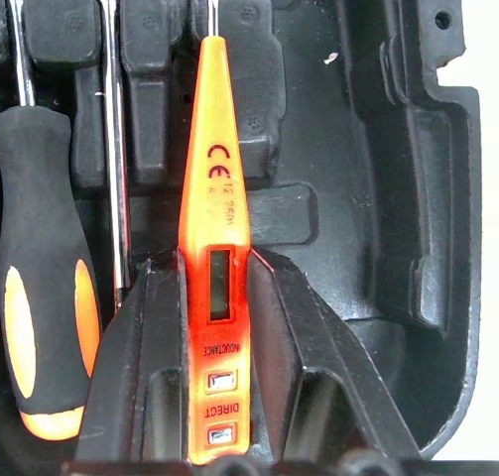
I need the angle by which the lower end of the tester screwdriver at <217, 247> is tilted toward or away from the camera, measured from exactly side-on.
4° away
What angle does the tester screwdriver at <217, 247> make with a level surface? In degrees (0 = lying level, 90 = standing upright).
4°
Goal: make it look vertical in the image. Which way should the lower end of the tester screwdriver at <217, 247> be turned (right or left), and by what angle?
turn it 1° left
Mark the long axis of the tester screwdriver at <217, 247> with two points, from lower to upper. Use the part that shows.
<220, 463> and <212, 35>
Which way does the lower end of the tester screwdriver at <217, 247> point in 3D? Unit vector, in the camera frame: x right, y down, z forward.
[0.02, 1.00, 0.03]
